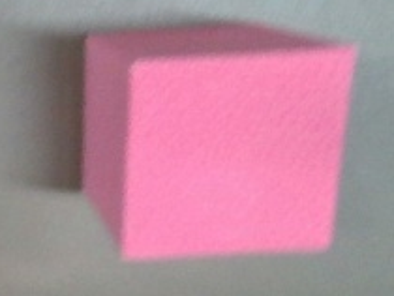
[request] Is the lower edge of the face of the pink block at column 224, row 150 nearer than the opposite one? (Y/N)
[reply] N
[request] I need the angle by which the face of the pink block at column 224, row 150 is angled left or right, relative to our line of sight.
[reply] 21 degrees right.
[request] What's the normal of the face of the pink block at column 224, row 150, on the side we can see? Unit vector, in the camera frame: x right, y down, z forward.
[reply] x=0.32, y=0.28, z=-0.90
